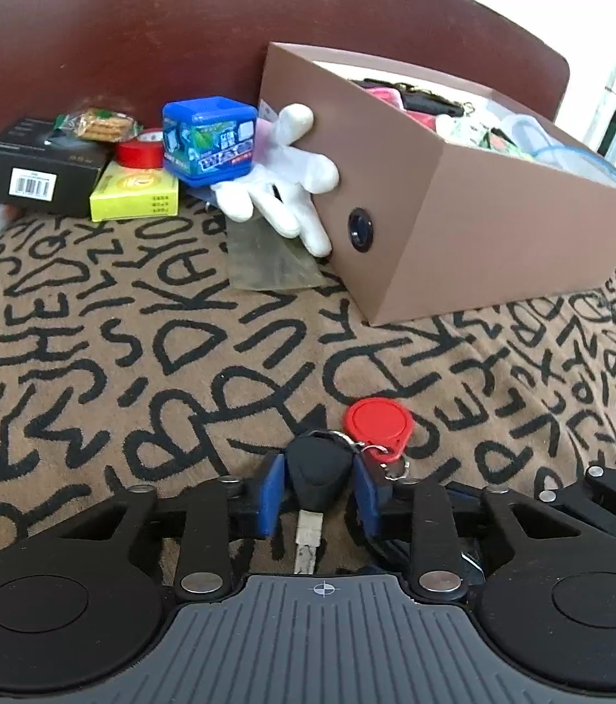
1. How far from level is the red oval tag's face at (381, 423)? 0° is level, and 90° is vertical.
8°
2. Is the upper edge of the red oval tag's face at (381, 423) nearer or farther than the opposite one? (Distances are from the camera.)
Farther
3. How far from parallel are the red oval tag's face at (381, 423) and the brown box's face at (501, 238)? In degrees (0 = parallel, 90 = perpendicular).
80°
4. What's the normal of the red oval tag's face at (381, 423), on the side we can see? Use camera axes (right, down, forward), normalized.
x=0.06, y=-0.74, z=-0.67
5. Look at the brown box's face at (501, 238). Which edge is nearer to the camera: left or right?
Left
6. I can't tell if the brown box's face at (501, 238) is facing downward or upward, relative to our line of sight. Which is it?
Down
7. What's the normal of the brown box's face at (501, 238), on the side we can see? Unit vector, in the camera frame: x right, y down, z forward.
x=0.36, y=0.76, z=-0.54
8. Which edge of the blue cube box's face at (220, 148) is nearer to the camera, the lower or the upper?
Upper
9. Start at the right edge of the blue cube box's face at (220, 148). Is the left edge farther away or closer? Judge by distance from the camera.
Closer
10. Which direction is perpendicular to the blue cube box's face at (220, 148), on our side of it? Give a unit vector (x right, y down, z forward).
x=0.66, y=0.59, z=-0.46
